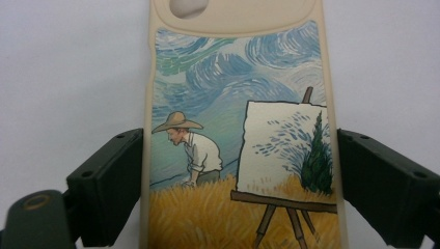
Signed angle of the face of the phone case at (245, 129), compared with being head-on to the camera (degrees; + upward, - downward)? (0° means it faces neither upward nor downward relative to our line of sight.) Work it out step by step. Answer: Normal (right, down, forward): [-0.01, -0.21, -0.98]
Result: 11
